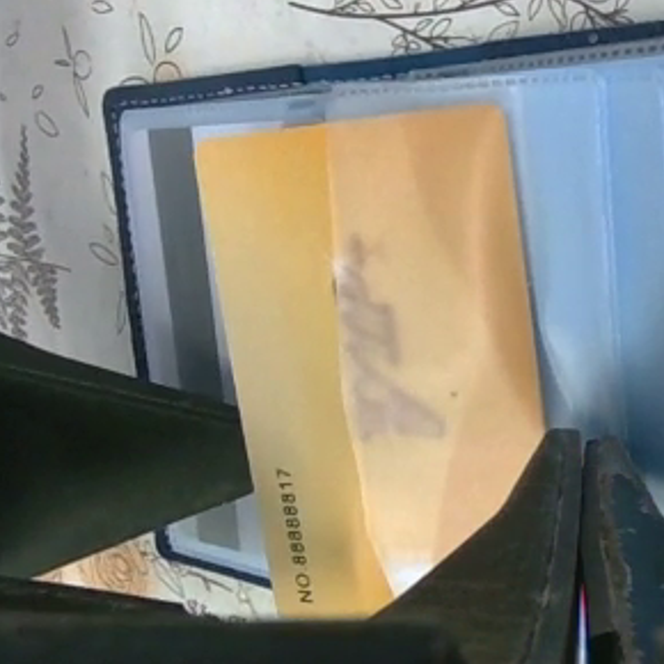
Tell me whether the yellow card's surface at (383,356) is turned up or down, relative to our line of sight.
down
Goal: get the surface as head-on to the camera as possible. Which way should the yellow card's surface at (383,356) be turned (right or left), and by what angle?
turn it 36 deg right
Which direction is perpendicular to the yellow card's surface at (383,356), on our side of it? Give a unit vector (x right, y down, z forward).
[-0.61, 0.20, -0.77]
